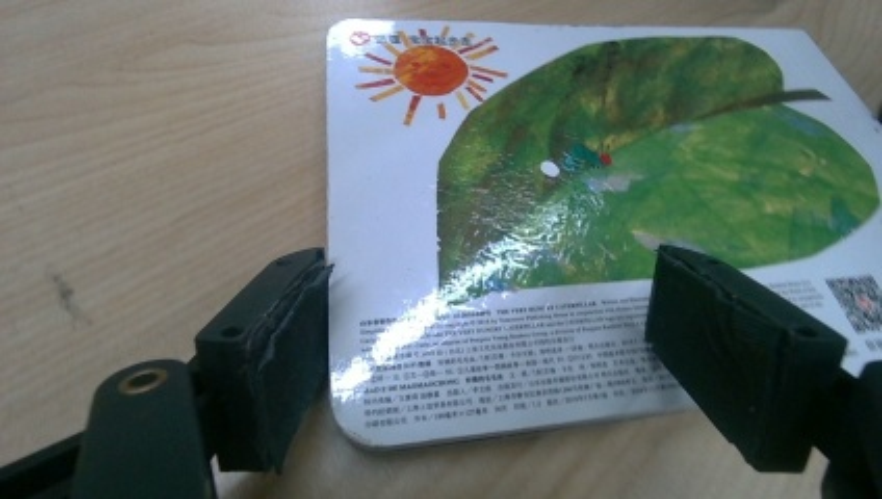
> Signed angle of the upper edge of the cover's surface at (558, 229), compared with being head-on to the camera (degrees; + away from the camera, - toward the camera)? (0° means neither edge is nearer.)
31
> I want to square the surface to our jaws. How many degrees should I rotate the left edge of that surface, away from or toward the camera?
turn it 4 degrees away from the camera
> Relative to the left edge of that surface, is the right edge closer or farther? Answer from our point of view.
farther
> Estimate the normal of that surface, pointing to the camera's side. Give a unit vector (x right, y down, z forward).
(0.08, -0.45, -0.89)
